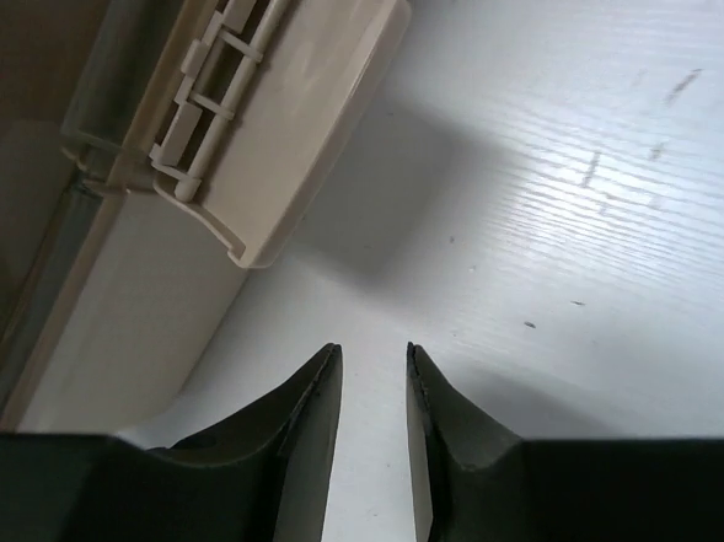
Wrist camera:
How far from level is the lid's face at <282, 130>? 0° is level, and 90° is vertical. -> 6°
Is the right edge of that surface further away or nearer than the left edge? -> nearer
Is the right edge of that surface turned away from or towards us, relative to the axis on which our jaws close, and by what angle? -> 29° towards
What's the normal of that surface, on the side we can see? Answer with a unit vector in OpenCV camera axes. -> x=-0.54, y=-0.05, z=-0.84
